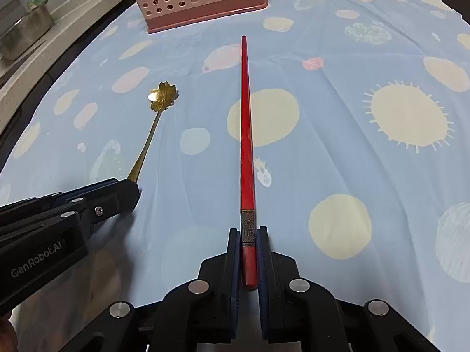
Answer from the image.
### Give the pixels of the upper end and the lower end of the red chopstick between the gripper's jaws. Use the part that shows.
(243, 36) and (249, 288)

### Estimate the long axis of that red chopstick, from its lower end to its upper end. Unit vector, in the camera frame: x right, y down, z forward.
x=0.01, y=-0.82, z=0.57

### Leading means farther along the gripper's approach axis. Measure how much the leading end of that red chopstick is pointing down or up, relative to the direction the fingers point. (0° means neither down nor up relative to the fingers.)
40 degrees up.

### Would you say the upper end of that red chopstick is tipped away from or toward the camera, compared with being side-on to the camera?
Away from the camera.

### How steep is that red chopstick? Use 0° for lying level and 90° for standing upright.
2 degrees.

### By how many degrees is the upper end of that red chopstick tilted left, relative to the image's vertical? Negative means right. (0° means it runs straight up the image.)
1

